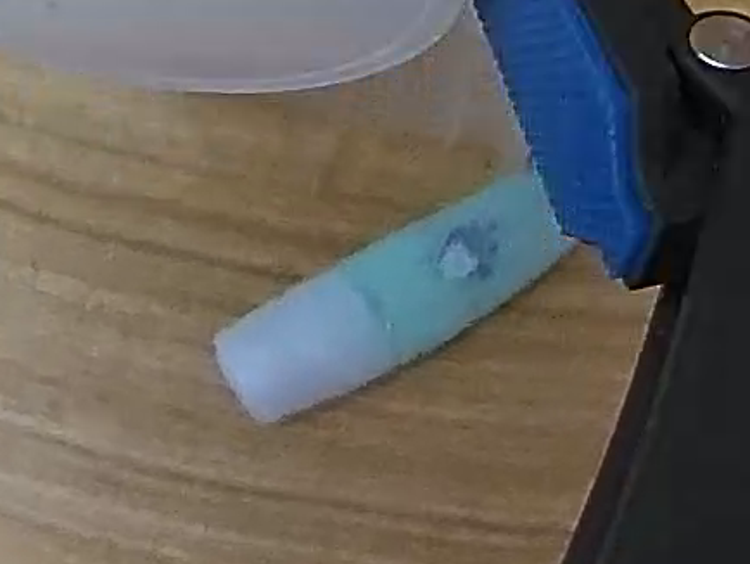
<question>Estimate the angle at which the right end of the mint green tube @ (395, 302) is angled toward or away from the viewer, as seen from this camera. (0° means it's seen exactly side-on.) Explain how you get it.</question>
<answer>Ends: right (552, 203); left (232, 389)
Axis, left to right (right, down, forward): (0.84, -0.51, 0.16)
Result: Away by 10 degrees</answer>
